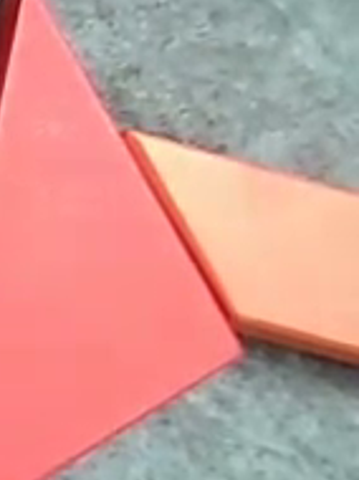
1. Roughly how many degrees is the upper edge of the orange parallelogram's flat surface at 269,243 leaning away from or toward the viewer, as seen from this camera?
away from the viewer by 14°
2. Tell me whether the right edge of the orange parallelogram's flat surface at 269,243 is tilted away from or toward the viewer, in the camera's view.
away from the viewer
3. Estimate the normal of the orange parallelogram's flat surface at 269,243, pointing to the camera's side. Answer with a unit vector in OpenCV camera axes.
[0.58, -0.20, -0.79]
